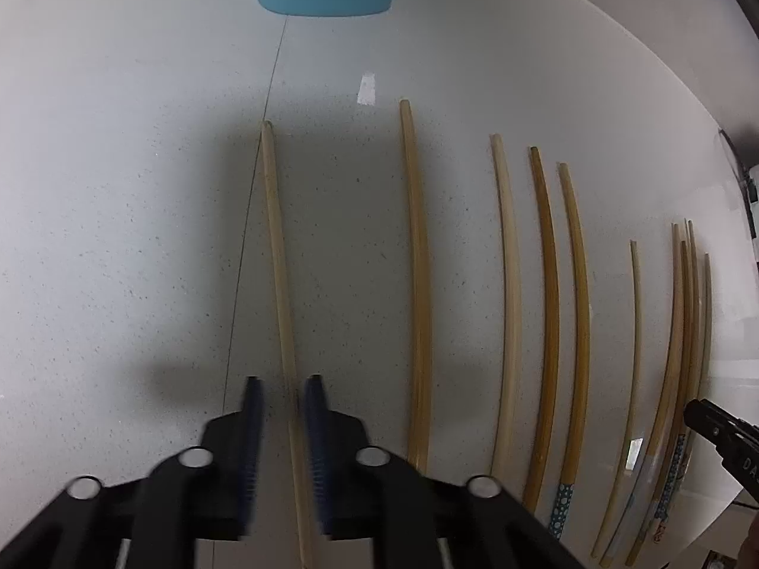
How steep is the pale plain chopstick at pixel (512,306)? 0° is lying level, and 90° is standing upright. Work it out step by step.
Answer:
Ends: upper (495,134); lower (495,478)
Axis, lower to upper (right, down, forward): [0.03, -0.98, 0.17]
Up: [0.27, -0.16, -0.95]
Result: 0°
